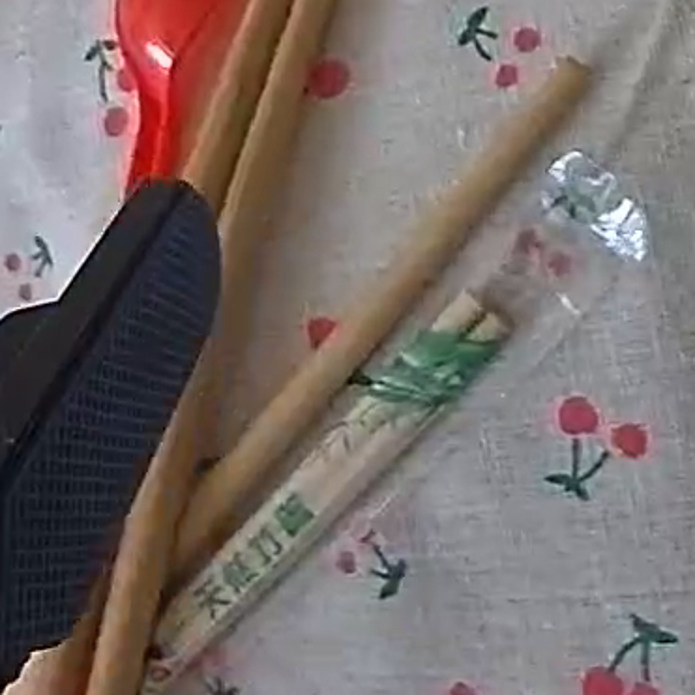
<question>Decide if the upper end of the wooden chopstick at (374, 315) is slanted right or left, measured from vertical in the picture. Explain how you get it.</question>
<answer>Ends: upper (582, 62); lower (165, 562)
Result: Right</answer>
